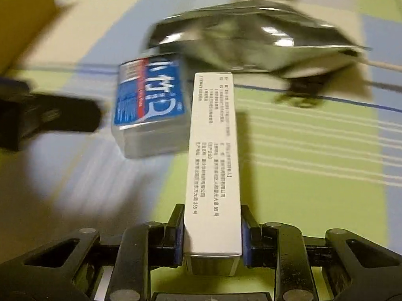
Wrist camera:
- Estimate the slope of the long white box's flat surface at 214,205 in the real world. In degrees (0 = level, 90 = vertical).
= 6°
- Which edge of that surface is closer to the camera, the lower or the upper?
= Lower
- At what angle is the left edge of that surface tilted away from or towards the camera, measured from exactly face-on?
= 0°
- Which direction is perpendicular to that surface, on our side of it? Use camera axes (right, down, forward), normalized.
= (-0.04, -0.64, -0.76)
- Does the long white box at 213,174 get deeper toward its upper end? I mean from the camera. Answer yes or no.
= Yes
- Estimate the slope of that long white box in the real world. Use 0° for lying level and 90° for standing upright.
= 3°
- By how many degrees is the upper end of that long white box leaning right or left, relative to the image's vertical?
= 1° left
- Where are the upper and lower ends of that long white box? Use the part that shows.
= 212,72 and 214,276
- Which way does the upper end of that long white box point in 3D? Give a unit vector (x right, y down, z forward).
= (0.02, -0.78, 0.62)
